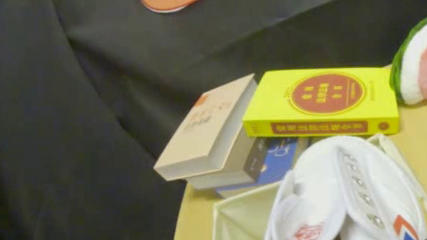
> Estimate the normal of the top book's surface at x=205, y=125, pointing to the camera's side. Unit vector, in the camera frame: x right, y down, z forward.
(-0.60, -0.71, -0.37)
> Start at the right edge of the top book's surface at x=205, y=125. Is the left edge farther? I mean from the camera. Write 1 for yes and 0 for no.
1
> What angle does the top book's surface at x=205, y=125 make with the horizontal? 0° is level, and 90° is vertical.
4 deg
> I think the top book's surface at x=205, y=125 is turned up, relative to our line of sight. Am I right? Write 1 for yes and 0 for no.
1
